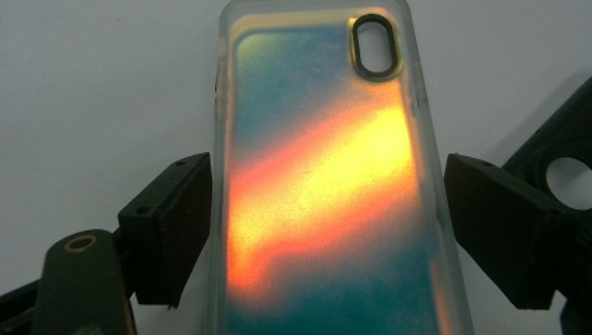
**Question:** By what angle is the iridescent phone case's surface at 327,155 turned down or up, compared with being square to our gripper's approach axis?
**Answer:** Up by 35°.

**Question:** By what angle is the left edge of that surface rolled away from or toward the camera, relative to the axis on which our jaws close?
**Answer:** Away by 2°.

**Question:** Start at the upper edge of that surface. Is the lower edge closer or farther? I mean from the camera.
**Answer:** Closer.

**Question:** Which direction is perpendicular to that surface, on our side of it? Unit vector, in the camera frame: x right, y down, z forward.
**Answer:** (-0.04, -0.30, -0.95)

